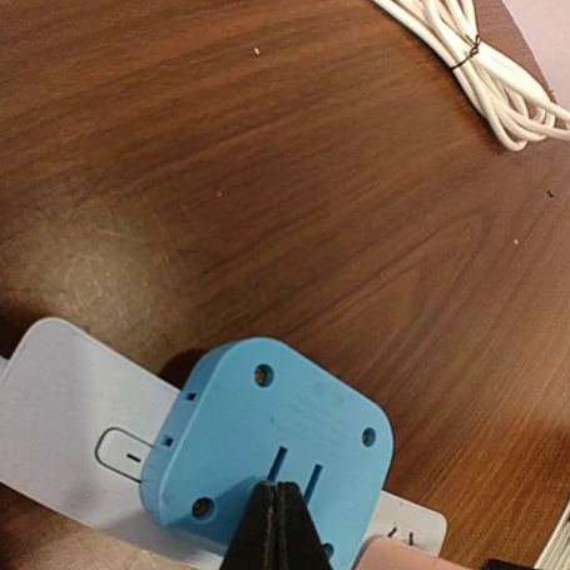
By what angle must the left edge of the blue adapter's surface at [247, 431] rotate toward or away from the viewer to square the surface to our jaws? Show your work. Normal (right, down, forward): [0.51, -0.18, -0.84]
Line between the fingertips: [1.00, 0.00, 0.02]
Result: turn it 29 degrees away from the viewer
